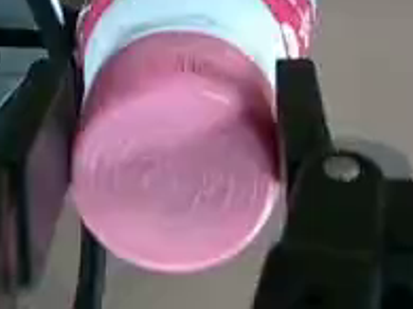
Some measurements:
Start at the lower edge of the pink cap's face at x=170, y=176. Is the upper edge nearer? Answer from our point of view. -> Yes.
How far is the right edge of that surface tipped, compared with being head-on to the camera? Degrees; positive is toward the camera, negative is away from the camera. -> 4
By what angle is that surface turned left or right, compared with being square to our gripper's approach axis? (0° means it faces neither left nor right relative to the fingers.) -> 0°.
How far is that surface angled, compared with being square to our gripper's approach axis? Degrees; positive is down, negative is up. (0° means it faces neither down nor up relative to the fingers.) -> -13
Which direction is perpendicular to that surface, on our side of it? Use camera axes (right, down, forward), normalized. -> [-0.02, 0.29, -0.96]
